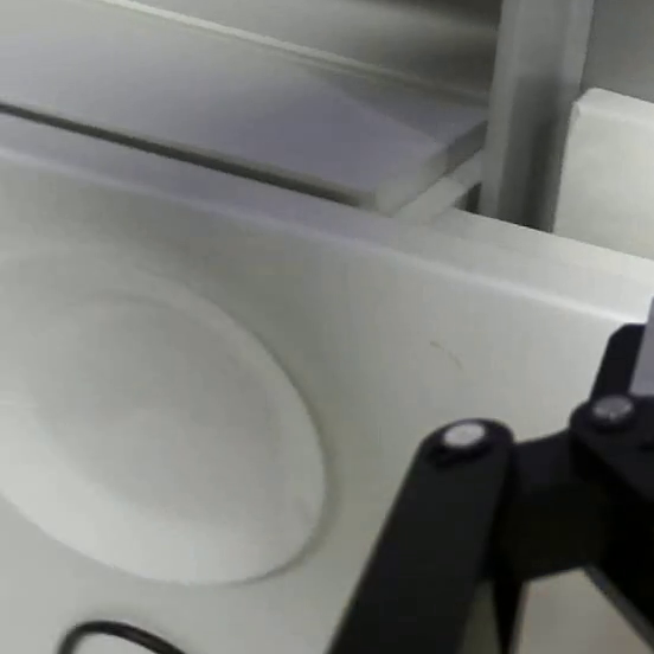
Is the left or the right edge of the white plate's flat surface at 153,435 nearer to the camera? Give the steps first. Normal (right, down, forward): x=-0.48, y=0.47, z=-0.74
Result: Right
